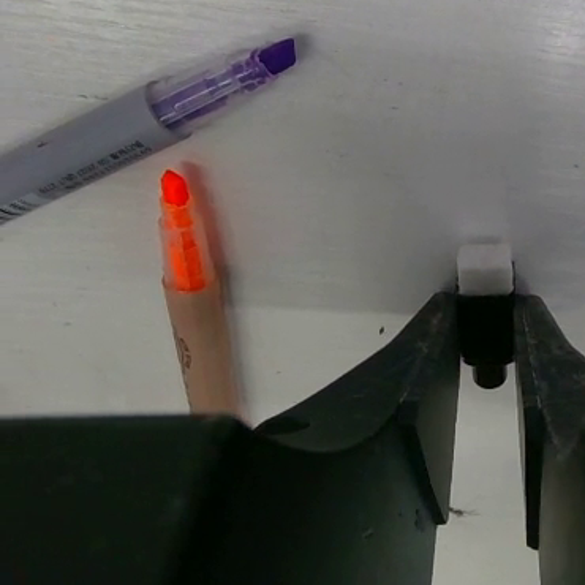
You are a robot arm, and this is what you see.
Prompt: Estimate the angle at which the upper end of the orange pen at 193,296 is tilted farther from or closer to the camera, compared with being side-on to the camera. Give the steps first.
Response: Ends: upper 168,171; lower 218,420
Axis, lower to upper (right, down, forward): (-0.07, -0.77, -0.63)
Result: 40° closer to the camera

